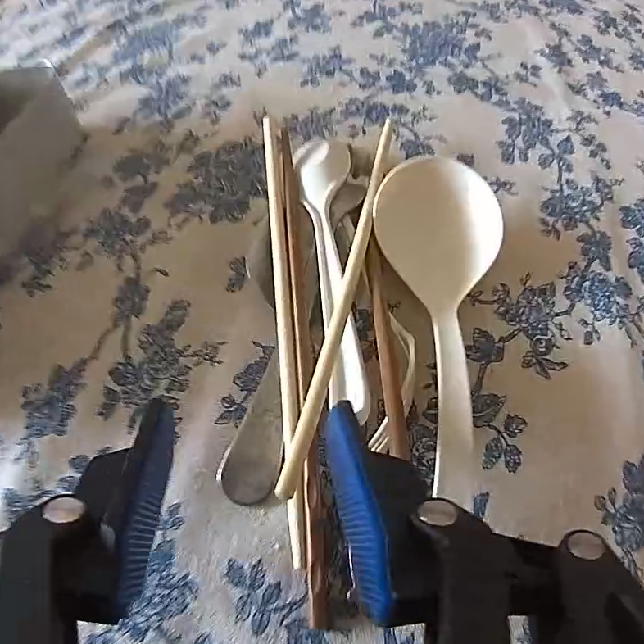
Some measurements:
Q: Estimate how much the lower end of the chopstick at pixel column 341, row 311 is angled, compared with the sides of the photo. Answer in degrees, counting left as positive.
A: 16
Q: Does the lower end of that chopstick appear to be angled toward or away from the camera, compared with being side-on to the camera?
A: Toward the camera
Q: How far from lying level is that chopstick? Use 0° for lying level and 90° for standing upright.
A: 2 deg
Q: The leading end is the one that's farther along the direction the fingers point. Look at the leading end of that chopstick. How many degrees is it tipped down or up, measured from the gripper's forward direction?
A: 41 deg up
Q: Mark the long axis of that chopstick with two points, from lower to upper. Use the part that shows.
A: column 282, row 499 and column 390, row 120
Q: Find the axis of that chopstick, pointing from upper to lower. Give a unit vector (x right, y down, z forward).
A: [-0.25, 0.81, -0.53]
